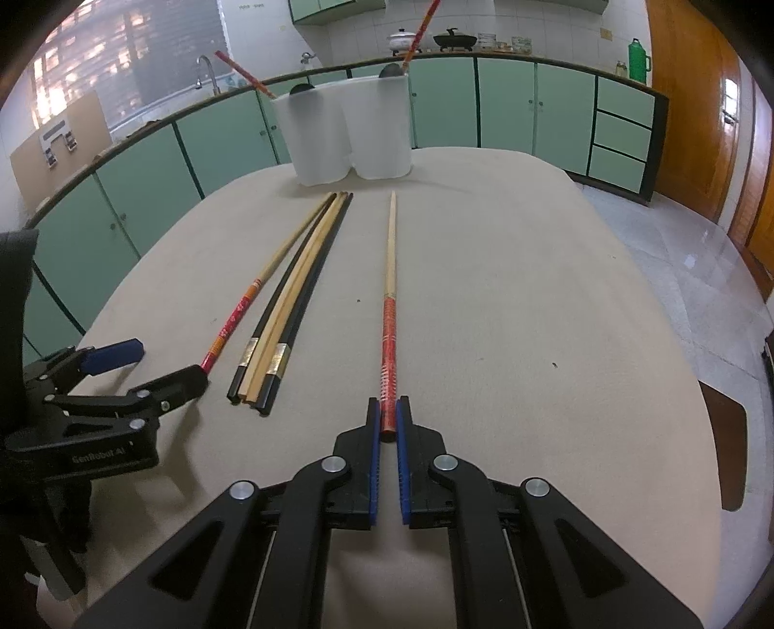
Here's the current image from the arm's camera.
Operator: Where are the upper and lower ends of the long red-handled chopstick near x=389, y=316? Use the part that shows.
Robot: x=392, y=191 and x=387, y=441
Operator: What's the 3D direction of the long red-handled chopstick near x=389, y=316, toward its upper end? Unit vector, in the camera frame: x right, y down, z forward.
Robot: x=0.02, y=-0.72, z=0.69
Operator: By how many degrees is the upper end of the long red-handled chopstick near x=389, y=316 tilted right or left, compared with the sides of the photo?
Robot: 1° right
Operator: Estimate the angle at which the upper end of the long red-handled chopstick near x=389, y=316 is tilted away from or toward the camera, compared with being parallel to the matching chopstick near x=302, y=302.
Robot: 0°
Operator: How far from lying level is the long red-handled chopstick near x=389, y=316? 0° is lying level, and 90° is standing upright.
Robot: 0°
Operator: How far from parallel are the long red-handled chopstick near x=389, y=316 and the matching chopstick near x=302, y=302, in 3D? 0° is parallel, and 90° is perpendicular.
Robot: 4°
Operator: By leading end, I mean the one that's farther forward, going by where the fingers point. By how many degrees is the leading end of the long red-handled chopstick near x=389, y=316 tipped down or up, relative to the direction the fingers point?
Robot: 34° up
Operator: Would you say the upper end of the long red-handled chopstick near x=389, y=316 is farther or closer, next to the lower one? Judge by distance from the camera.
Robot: farther
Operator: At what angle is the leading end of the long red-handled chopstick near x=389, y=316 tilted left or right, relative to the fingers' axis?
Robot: 2° right
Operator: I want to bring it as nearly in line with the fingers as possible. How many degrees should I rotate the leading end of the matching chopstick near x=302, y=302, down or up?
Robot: turn it 35° down
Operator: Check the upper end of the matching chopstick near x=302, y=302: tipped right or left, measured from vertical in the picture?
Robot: right
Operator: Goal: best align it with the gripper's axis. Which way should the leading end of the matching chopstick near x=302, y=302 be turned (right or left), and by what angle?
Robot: turn it 7° left
